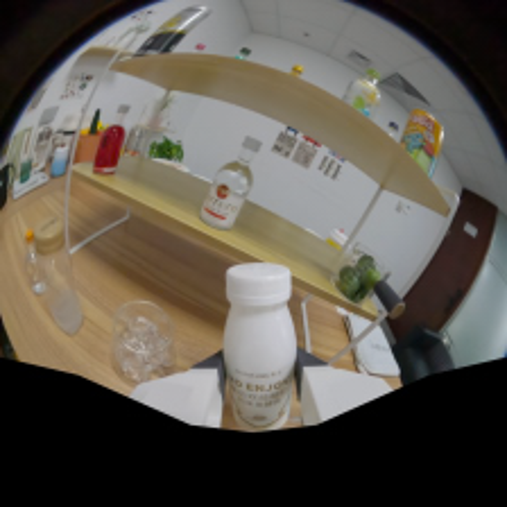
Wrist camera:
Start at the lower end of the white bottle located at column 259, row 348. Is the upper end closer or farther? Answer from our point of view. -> closer
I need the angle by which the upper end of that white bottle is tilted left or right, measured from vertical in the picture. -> left by 2°
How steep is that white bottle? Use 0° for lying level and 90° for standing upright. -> 53°
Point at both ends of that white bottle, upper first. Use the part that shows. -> column 256, row 263 and column 262, row 429
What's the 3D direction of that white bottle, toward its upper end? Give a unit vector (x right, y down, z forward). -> (-0.04, -1.00, -0.08)
